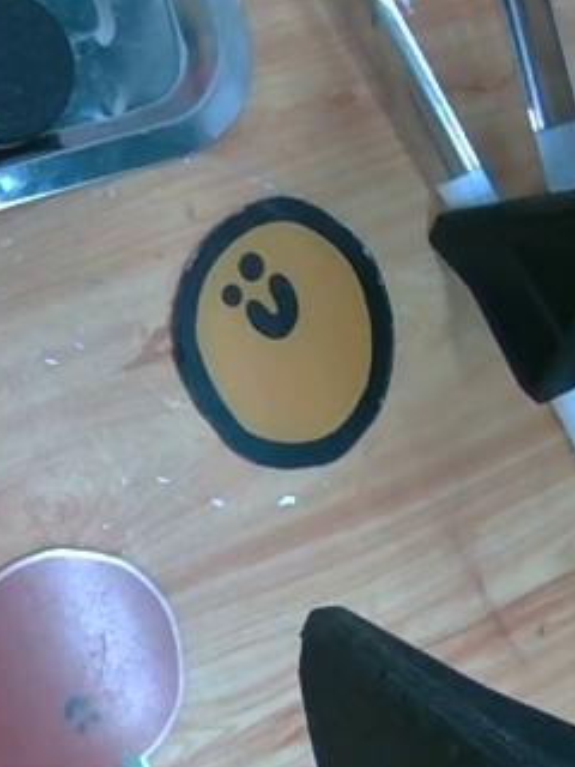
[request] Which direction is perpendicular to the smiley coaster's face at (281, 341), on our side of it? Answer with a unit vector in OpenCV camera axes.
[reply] [0.49, -0.06, -0.87]
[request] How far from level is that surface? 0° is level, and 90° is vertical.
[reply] 0 degrees
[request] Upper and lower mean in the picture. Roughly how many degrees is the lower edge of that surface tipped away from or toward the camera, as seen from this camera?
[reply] 7 degrees toward
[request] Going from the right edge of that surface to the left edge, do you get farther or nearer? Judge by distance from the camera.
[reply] nearer
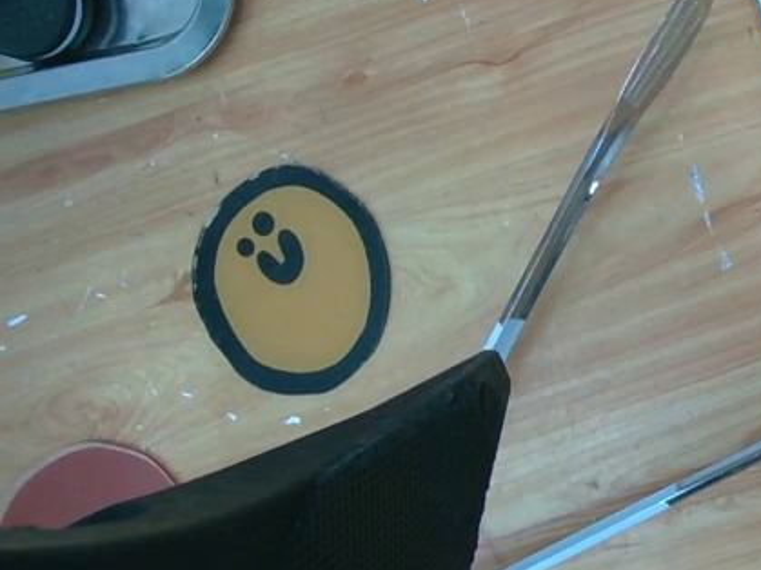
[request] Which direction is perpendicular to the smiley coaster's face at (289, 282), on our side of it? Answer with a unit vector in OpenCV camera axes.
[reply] [-0.50, 0.03, -0.87]
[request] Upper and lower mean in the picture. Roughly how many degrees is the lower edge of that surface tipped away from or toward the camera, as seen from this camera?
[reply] 2 degrees away
